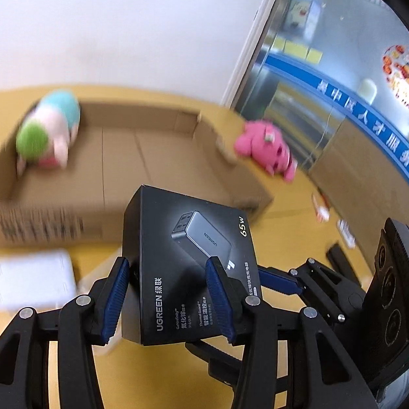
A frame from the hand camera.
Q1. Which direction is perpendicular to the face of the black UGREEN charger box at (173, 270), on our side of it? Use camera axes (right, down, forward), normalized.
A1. [0.53, -0.49, -0.69]

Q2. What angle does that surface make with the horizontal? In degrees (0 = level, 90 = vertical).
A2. 12°

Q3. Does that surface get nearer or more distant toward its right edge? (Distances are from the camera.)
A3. more distant

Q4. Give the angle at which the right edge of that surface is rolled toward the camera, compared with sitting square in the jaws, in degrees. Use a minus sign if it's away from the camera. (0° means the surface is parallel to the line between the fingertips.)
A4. -23

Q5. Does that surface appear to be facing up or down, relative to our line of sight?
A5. up

